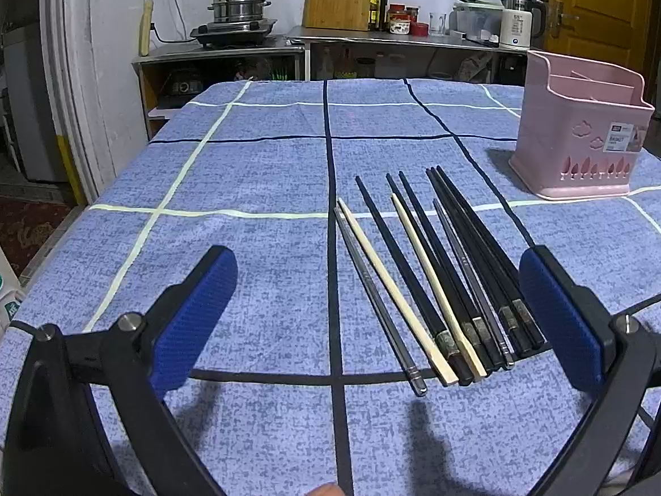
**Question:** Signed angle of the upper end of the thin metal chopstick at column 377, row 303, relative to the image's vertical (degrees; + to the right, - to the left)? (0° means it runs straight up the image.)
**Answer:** -25

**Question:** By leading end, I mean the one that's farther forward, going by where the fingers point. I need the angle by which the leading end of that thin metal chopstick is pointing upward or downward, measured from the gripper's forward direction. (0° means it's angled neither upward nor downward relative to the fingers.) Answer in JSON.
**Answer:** {"direction": "up", "degrees": 11}

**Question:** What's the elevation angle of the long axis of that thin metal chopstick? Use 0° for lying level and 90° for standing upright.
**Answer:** 0 deg.

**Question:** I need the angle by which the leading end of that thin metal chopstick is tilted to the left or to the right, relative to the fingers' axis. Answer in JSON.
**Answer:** {"direction": "left", "degrees": 19}

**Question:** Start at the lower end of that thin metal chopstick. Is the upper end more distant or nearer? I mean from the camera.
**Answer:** More distant.

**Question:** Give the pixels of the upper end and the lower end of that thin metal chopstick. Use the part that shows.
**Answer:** column 334, row 207 and column 423, row 395

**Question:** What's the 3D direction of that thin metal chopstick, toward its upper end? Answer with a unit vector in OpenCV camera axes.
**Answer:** [-0.23, -0.64, 0.73]

